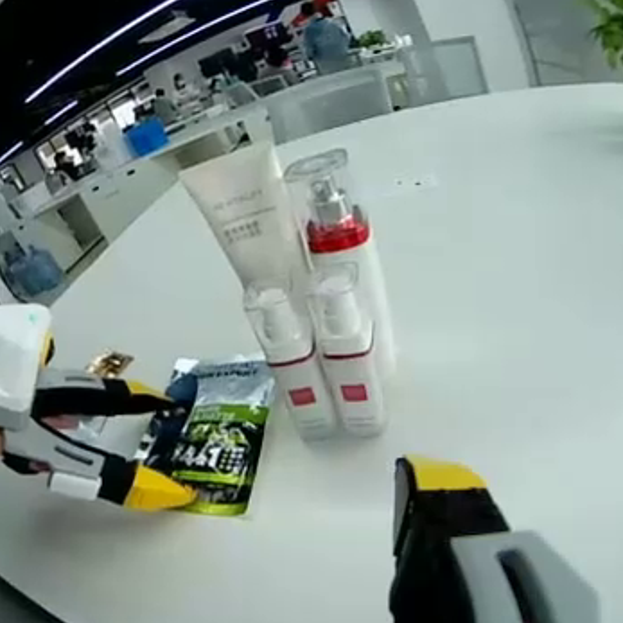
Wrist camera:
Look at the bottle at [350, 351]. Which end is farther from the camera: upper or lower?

Lower

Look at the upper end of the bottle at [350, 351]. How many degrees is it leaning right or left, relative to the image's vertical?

Left by 12 degrees

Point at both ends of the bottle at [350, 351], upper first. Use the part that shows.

[329, 266] and [365, 437]

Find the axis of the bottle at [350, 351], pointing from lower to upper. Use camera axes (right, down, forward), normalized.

[-0.25, -0.85, -0.47]

